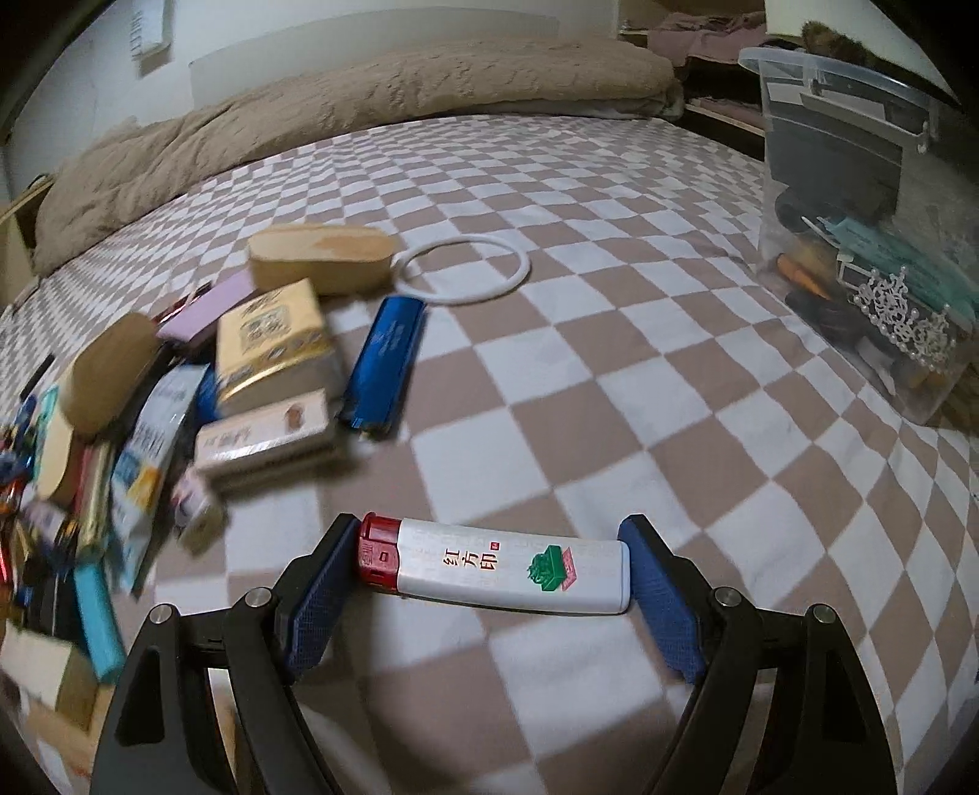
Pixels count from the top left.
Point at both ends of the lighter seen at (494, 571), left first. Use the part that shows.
(357, 545) and (634, 583)

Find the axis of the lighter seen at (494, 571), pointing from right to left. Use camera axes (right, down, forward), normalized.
[-0.99, -0.11, 0.11]

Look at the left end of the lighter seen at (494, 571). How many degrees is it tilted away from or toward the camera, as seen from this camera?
3° away.

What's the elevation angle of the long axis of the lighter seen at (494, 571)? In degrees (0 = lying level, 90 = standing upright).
0°.

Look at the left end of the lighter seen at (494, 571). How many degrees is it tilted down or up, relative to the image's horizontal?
8° up.

